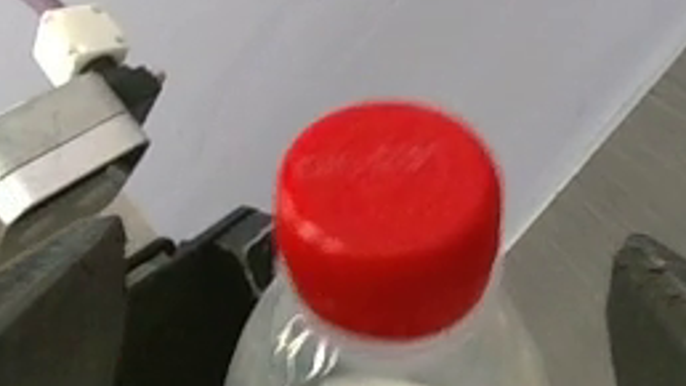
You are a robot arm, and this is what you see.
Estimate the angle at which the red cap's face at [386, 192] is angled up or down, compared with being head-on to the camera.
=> Up by 37°
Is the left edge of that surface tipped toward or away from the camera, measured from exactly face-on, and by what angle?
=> Away from the camera by 5°
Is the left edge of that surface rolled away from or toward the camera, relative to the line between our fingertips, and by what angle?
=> Away from the camera by 4°
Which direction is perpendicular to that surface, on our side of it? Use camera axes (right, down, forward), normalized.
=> x=-0.10, y=-0.60, z=-0.80
